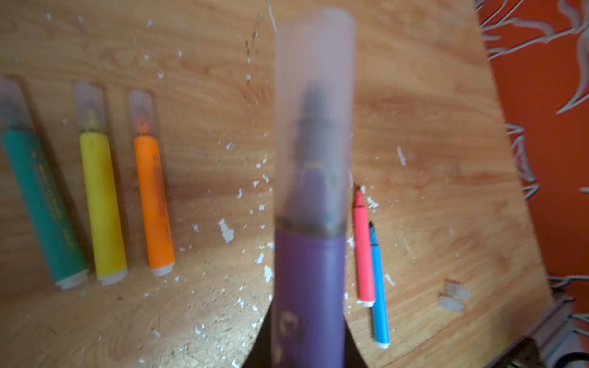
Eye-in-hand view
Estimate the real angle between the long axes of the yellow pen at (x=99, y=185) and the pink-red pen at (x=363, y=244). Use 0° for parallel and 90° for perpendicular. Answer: 14 degrees.
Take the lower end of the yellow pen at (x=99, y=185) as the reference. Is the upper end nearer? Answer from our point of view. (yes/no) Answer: No.
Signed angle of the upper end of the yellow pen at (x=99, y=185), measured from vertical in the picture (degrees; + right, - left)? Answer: -7
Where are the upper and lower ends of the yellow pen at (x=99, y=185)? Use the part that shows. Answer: (x=86, y=82) and (x=112, y=284)
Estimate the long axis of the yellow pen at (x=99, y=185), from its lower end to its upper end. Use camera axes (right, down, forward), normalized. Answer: x=-0.23, y=-0.97, z=0.08
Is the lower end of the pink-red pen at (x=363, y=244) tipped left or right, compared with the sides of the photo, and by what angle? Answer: Right by 5 degrees.
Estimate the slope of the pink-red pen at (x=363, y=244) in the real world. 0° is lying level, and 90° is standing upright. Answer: 1 degree.
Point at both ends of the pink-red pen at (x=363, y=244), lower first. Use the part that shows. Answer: (x=368, y=307) and (x=358, y=189)
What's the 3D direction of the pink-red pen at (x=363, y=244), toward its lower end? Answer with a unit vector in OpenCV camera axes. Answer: x=0.02, y=0.98, z=-0.19
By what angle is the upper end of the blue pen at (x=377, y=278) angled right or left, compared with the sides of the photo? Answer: Left by 4 degrees.
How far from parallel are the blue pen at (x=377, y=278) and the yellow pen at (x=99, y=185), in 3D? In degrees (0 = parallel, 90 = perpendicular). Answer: 14 degrees.
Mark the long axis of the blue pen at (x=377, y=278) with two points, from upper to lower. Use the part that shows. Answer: (x=373, y=221) and (x=383, y=349)
